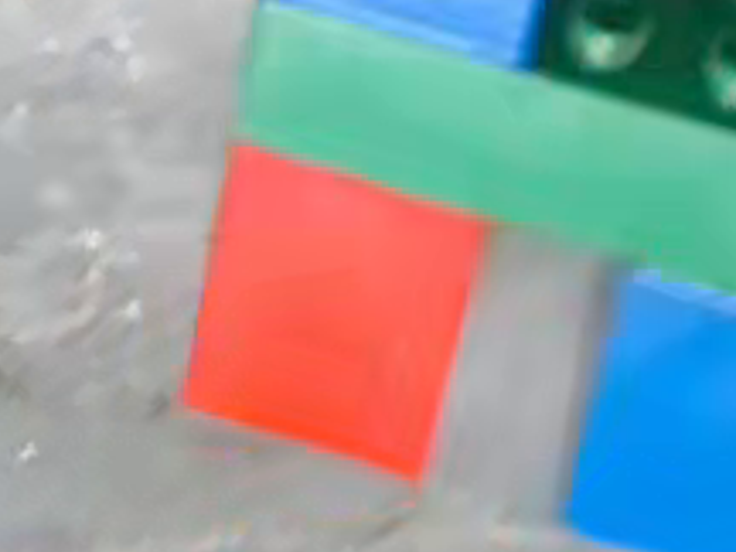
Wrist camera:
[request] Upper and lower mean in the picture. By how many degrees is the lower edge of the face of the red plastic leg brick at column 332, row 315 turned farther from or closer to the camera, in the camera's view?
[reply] farther by 38°
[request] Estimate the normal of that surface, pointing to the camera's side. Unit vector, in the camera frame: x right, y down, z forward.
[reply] x=-0.20, y=0.59, z=-0.78
